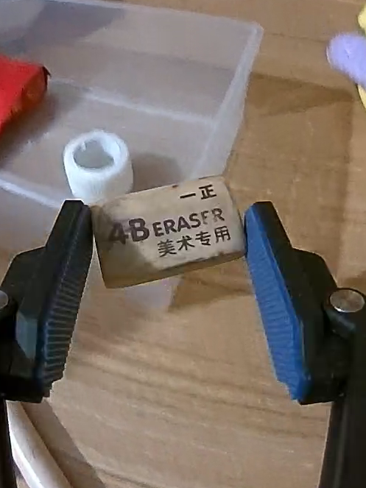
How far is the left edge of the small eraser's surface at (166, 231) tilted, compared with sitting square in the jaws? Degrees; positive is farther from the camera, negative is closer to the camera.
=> -1
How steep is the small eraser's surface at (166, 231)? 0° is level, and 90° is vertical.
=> 20°
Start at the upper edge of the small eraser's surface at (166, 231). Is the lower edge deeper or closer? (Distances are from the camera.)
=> Closer
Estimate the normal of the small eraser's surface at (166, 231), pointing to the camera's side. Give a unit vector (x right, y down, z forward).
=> [0.06, -0.24, -0.97]
